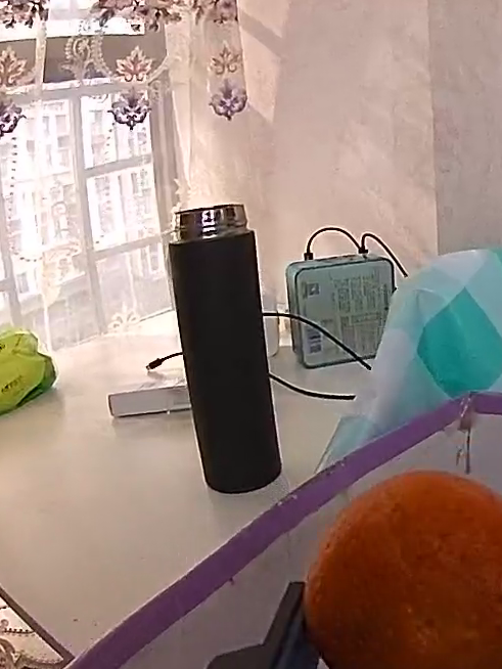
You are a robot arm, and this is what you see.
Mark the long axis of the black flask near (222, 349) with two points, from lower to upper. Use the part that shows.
(244, 493) and (208, 206)

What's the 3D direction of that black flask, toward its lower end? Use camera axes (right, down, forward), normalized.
(0.11, 0.96, 0.25)

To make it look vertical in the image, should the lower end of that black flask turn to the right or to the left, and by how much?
turn it 7 degrees to the left

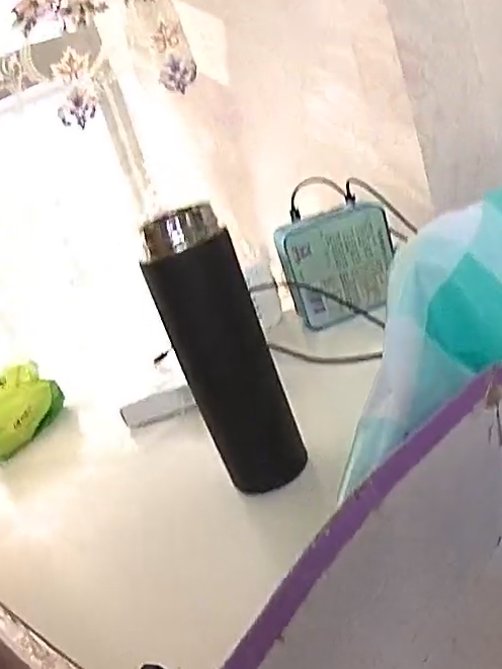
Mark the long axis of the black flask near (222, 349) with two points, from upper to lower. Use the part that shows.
(174, 209) and (277, 488)

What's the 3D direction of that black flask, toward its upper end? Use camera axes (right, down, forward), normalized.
(-0.32, -0.89, -0.34)

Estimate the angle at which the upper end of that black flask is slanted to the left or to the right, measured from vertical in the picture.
20 degrees to the left

